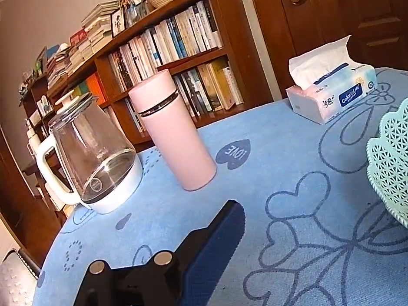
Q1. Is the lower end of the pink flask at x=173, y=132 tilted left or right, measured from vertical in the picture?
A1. Right

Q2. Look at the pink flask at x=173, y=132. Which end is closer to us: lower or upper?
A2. The upper end

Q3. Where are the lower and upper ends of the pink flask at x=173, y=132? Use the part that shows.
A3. x=204, y=185 and x=148, y=78

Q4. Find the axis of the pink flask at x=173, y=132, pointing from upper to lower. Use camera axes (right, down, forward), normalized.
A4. [0.45, 0.79, 0.41]

